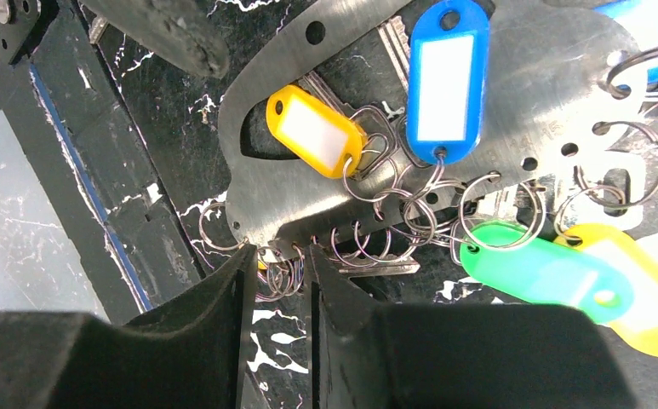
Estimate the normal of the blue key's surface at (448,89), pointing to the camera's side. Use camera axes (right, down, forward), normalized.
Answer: (-0.42, 0.15, -0.89)
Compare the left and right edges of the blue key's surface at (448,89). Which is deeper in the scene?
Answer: Left.
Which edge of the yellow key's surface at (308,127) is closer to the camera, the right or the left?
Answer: Right.
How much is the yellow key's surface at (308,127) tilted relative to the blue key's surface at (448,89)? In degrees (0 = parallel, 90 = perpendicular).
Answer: 9°.
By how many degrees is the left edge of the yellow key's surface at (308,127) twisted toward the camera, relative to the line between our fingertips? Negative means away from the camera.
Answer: -29
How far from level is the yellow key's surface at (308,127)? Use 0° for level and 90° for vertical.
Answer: 18°.
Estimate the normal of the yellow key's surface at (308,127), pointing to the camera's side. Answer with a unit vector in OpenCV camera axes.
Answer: (-0.39, 0.00, -0.92)
